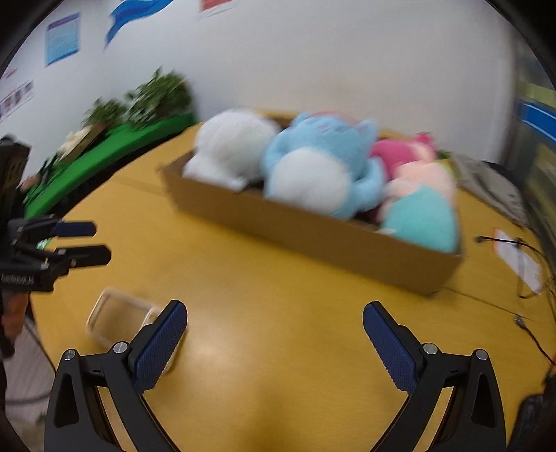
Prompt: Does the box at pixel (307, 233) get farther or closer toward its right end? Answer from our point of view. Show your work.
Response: Ends: right (453, 288); left (156, 184)
Axis, left to right (right, down, forward): (0.90, 0.31, -0.30)
Result: Closer.

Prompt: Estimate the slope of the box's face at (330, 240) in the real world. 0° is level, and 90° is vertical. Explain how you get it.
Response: Normal (right, down, forward): (-0.43, 0.69, -0.58)
Up: (-0.01, -0.75, -0.66)
Result: 82°.

